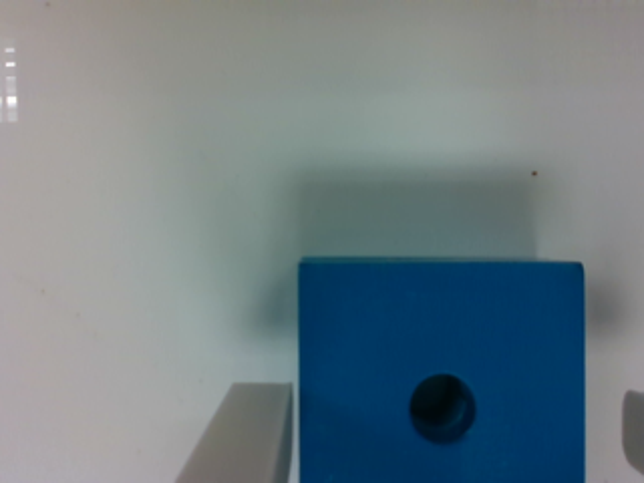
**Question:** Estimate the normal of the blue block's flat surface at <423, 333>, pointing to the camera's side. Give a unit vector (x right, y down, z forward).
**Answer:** [0.01, 0.00, -1.00]

